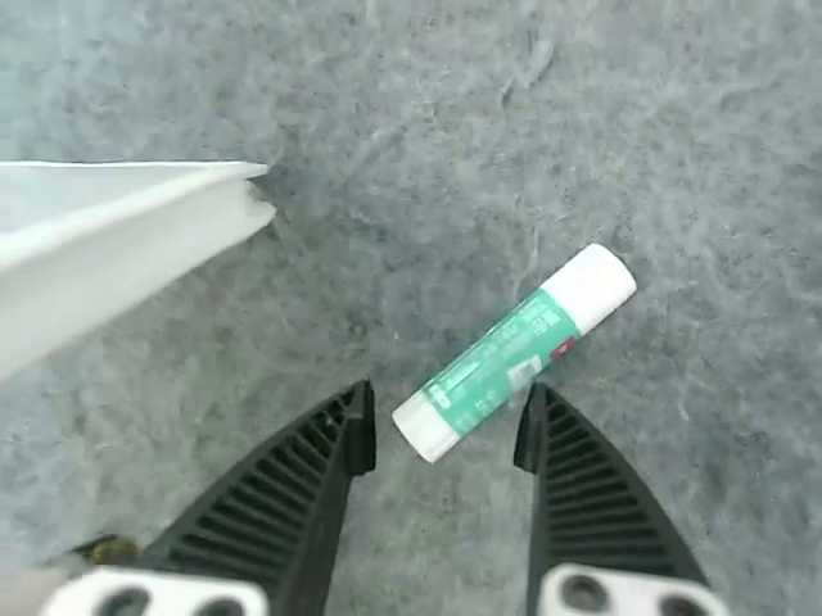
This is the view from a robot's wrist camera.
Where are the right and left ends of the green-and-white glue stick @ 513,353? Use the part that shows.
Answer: 620,261 and 409,442
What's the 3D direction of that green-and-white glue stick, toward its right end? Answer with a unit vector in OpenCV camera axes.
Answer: x=0.76, y=-0.65, z=0.03
